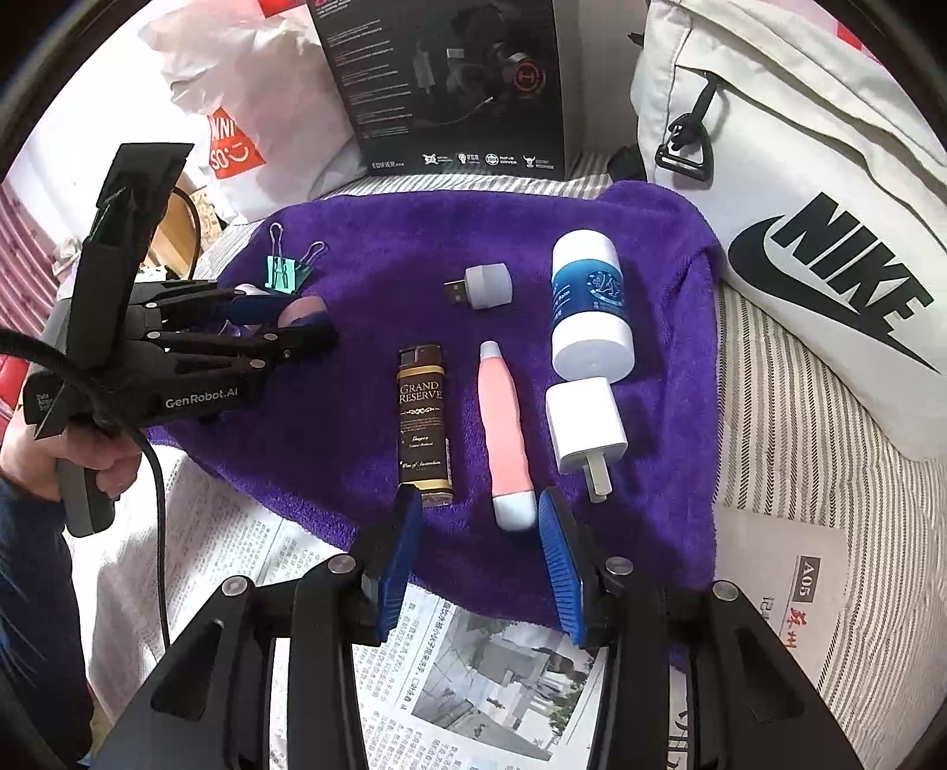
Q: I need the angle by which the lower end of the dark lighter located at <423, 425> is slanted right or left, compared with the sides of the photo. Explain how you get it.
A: Ends: lower <426, 507>; upper <422, 343>
Result: right by 1 deg
